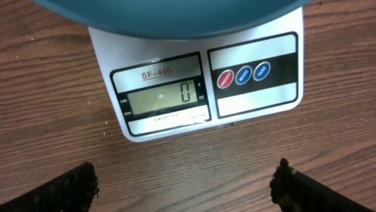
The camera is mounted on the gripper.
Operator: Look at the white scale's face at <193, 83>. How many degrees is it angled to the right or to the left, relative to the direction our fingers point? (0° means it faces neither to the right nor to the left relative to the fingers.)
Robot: 4 degrees to the right
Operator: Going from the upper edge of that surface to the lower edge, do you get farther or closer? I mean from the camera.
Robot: farther
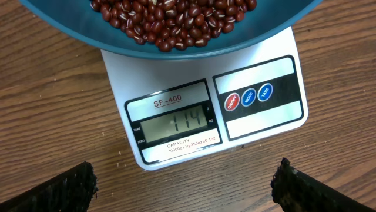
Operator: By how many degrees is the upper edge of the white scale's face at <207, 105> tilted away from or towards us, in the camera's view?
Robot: 7 degrees towards us
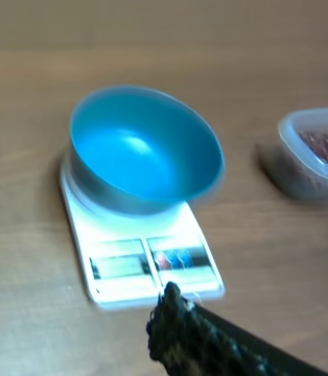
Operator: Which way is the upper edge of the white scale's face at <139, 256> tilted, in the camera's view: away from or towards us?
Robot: away from us
